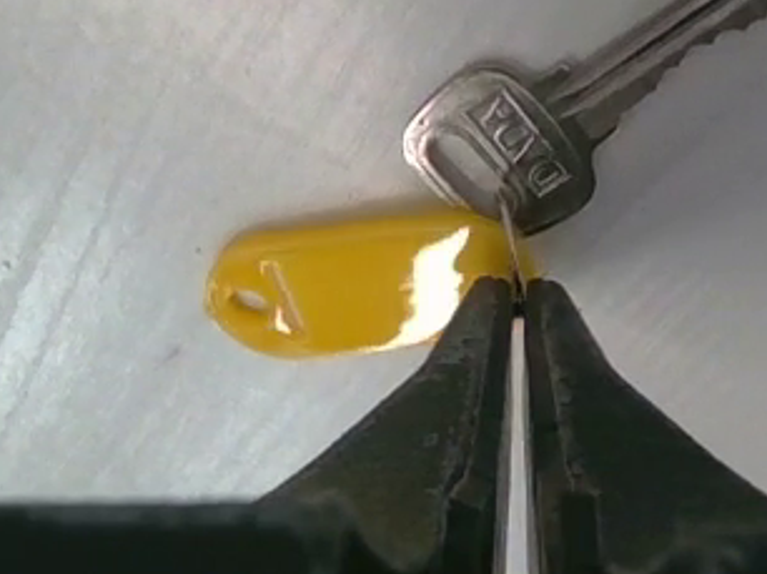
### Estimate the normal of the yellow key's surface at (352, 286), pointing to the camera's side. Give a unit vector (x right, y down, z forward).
[-0.17, 0.61, -0.78]

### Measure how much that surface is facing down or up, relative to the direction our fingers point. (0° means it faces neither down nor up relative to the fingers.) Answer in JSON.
{"direction": "up", "degrees": 20}

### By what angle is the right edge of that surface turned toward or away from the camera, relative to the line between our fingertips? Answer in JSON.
{"direction": "toward", "degrees": 4}

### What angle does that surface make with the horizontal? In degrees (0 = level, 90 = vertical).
2 degrees

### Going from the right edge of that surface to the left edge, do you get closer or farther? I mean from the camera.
Farther

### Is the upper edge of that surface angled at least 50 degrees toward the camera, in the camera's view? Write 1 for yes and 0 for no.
0

